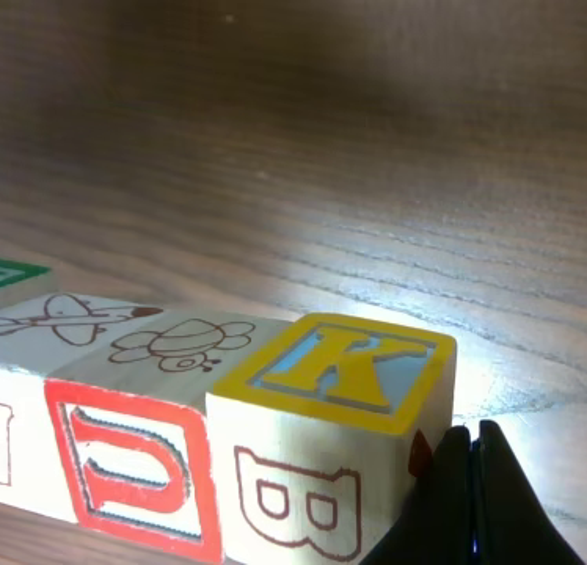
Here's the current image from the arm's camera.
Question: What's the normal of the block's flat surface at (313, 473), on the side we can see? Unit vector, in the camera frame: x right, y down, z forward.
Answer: (-0.50, 0.23, -0.83)

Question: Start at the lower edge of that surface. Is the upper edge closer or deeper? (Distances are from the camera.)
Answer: Closer

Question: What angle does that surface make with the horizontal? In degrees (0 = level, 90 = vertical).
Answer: 5 degrees

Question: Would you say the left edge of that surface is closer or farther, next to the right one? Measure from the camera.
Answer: Farther

